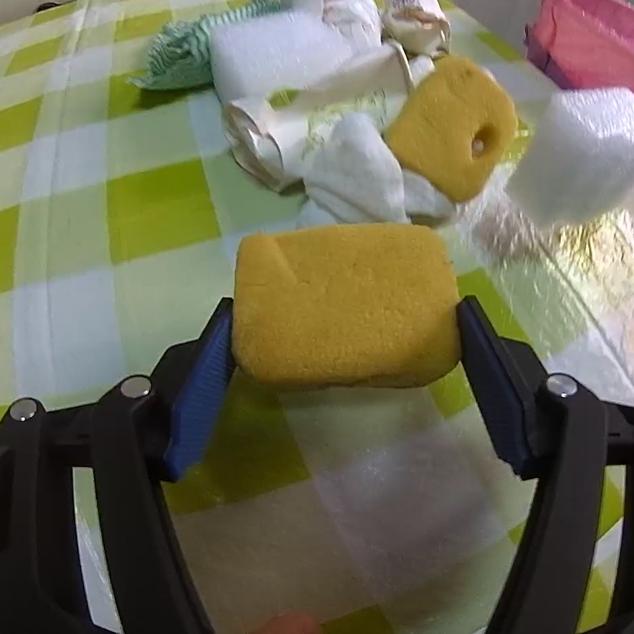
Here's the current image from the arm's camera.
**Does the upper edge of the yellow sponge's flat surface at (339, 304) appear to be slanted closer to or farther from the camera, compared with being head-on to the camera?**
Farther.

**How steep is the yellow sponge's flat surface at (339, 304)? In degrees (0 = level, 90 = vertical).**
6 degrees.

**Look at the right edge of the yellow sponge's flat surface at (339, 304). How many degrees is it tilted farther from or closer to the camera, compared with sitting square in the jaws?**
5 degrees farther.

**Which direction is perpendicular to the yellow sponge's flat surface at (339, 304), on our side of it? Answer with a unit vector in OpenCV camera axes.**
[0.03, -0.33, -0.94]

